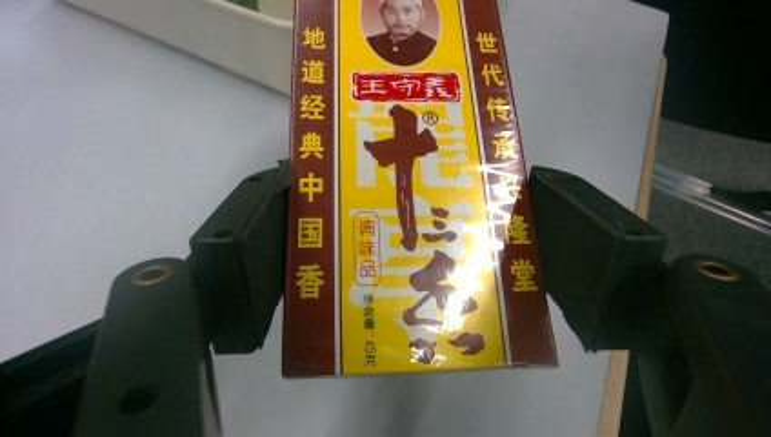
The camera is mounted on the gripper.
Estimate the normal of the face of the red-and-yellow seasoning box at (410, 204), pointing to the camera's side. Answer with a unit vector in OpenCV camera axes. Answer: [0.10, -0.31, -0.95]
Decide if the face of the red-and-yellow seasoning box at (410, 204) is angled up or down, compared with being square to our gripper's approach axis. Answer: up
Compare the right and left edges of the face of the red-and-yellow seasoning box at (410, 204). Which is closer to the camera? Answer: left
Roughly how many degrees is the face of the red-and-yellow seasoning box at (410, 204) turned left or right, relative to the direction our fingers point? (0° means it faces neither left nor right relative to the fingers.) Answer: right by 7°
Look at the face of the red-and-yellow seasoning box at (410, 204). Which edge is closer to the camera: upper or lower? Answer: lower
